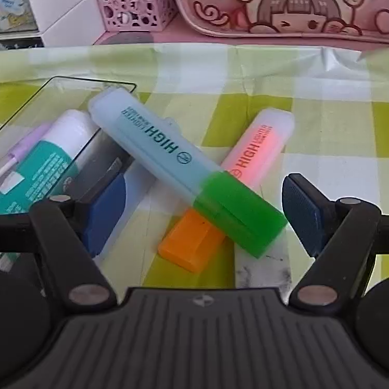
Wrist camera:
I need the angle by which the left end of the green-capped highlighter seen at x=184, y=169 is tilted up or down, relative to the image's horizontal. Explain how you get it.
Ends: left x=96, y=94; right x=275, y=240
Result: up by 39°
